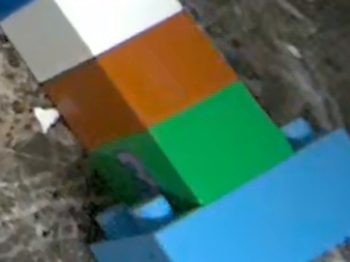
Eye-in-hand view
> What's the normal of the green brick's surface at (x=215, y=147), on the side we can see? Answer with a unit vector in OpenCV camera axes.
[0.52, -0.25, -0.82]
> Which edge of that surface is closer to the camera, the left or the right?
the left edge
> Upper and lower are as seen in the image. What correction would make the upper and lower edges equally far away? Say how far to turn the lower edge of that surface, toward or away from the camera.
turn it 17 degrees away from the camera
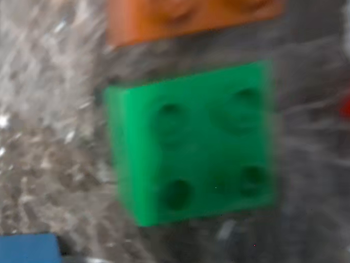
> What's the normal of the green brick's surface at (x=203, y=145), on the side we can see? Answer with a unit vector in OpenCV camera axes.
[0.37, 0.10, -0.92]
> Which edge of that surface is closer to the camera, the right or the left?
the left edge
